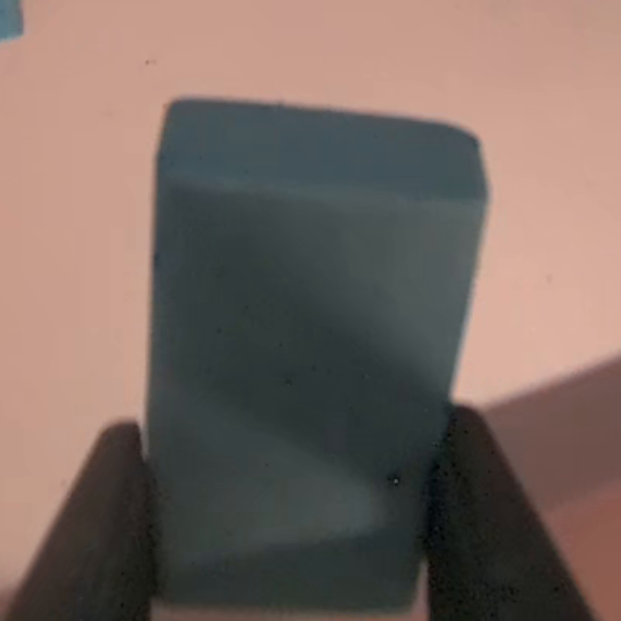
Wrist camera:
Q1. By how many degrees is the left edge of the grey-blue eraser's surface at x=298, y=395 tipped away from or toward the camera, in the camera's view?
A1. toward the camera by 2°

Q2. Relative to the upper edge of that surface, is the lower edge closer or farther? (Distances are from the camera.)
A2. farther

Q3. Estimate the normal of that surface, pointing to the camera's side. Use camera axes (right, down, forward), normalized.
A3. [0.03, 0.61, -0.79]

